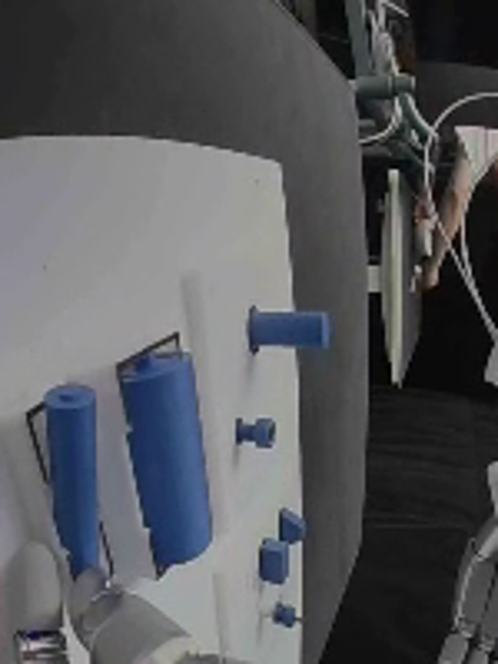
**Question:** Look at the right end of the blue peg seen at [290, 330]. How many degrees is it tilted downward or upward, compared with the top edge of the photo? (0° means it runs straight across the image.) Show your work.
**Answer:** Ends: right [330, 334]; left [250, 327]
Result: 5° downward

